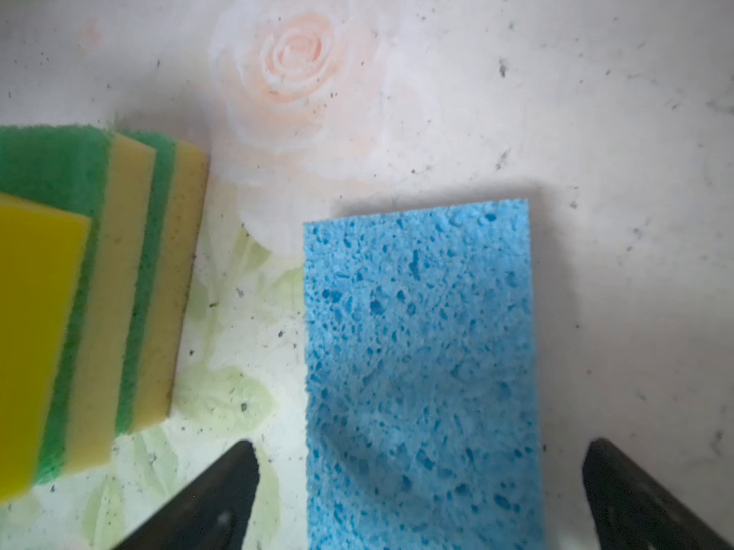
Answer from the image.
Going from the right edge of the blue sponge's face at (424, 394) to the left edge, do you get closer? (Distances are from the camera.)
Nope.
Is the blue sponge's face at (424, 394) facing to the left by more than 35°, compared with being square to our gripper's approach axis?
Nope.
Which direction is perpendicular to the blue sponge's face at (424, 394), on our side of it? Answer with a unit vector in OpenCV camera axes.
x=-0.43, y=-0.03, z=-0.90
